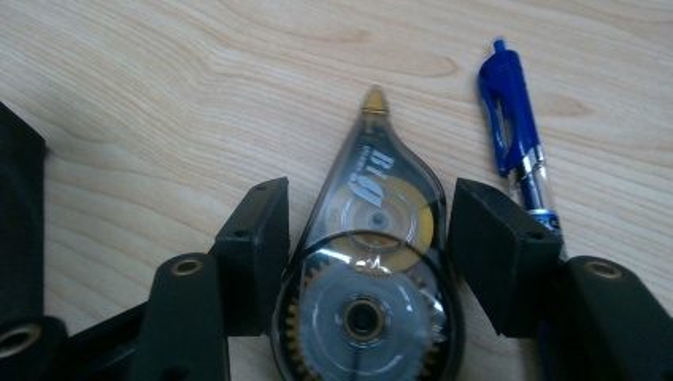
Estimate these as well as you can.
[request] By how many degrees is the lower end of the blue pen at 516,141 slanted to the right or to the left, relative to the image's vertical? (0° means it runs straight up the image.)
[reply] 16 deg right
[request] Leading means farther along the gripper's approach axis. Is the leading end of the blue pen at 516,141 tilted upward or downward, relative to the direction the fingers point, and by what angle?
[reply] 47 deg up
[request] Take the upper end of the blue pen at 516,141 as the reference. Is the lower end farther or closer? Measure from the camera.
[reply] closer
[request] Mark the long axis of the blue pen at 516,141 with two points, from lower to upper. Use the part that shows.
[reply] 544,238 and 488,44
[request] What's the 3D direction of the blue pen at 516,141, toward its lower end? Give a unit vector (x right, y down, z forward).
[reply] (0.01, 0.90, -0.43)
